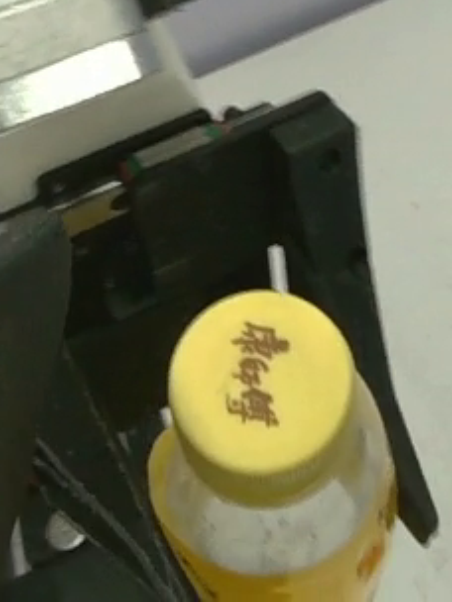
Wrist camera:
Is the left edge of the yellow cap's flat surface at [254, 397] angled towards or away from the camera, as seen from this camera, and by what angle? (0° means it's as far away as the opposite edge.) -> away from the camera by 6 degrees
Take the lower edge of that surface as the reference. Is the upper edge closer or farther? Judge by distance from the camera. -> farther
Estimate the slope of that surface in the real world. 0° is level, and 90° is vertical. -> 12 degrees
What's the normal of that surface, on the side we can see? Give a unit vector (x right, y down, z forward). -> x=-0.13, y=-0.29, z=-0.95
